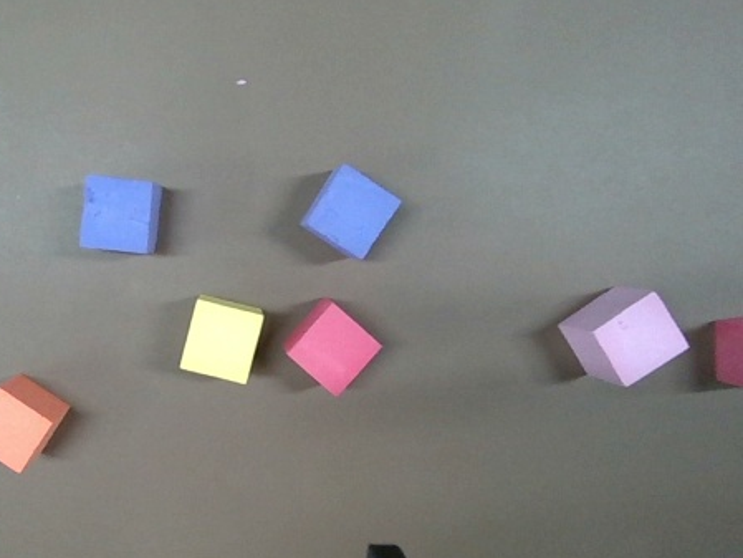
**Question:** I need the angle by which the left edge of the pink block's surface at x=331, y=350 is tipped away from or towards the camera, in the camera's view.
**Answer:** 9° towards the camera

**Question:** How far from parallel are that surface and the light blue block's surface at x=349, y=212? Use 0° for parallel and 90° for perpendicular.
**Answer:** 1°

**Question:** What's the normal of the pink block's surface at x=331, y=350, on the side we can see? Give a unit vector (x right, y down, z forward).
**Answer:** (0.22, 0.05, -0.97)

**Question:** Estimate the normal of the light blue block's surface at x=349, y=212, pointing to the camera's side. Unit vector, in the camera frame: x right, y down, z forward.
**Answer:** (0.21, 0.07, -0.98)

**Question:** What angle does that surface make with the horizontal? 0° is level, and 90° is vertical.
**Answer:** 1°

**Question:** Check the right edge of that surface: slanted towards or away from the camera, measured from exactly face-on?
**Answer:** away from the camera

